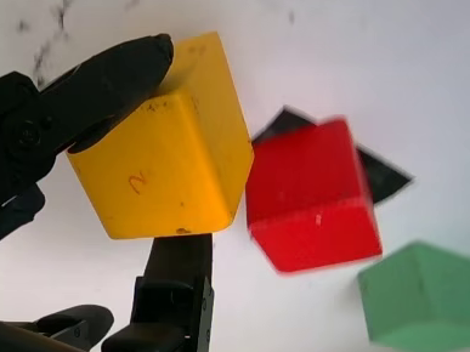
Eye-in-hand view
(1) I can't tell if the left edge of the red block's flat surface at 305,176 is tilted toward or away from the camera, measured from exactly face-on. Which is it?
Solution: away from the camera
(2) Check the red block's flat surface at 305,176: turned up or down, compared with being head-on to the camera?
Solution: up
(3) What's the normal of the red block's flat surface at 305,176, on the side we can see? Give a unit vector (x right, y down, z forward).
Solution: x=-0.37, y=-0.63, z=-0.68
